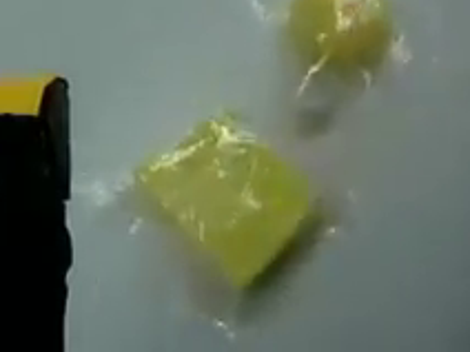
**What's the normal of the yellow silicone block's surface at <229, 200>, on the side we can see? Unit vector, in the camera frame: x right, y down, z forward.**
x=0.06, y=-0.23, z=-0.97

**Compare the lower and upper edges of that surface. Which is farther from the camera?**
Upper.

